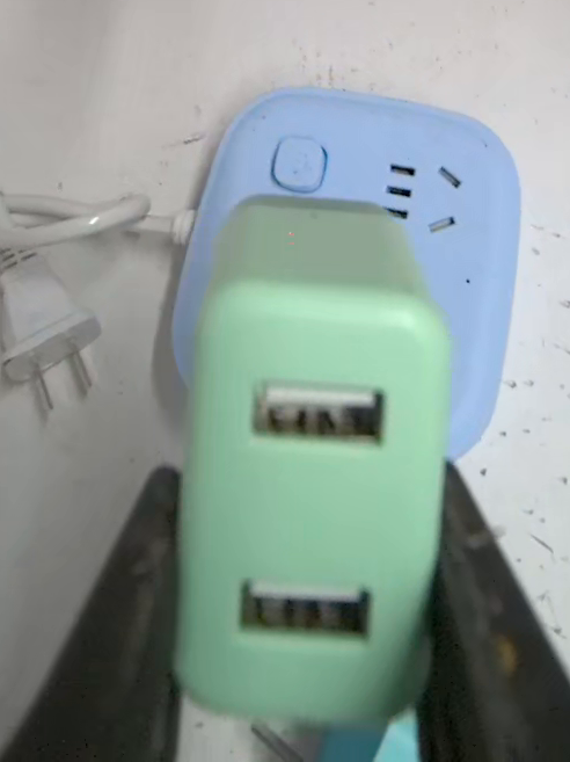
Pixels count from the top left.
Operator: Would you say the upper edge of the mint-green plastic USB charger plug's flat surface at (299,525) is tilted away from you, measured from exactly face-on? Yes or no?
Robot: No
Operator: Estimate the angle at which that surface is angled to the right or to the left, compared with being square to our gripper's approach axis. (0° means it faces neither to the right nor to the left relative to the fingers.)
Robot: To the left by 1 deg
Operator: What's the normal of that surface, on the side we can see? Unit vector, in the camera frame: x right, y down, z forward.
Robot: x=-0.02, y=0.41, z=-0.91
